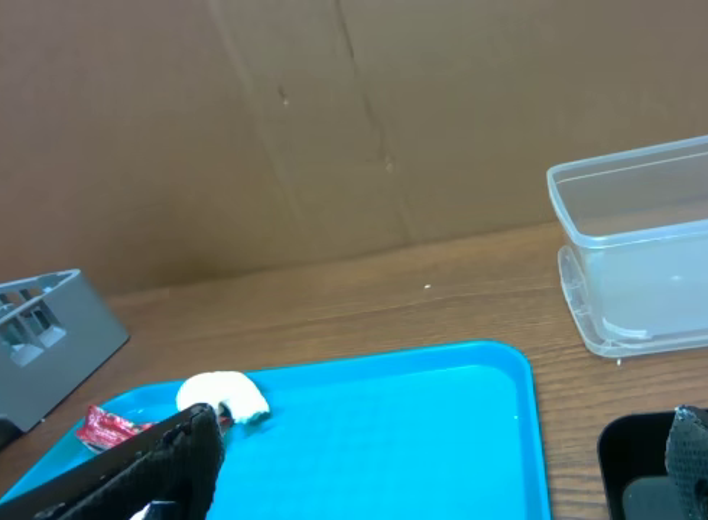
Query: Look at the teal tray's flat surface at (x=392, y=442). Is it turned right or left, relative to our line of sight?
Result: Left
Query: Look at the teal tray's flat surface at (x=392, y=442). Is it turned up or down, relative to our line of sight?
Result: Up
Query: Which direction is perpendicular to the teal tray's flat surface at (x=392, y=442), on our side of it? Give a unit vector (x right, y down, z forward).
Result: x=-0.30, y=-0.87, z=-0.39
